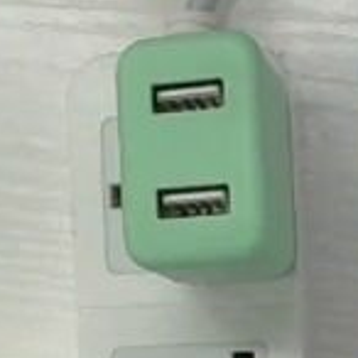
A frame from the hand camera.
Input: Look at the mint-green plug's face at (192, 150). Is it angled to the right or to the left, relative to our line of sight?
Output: left
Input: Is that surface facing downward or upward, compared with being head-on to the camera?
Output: up
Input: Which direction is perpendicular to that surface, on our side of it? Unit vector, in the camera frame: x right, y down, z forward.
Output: x=-0.18, y=-0.16, z=-0.97
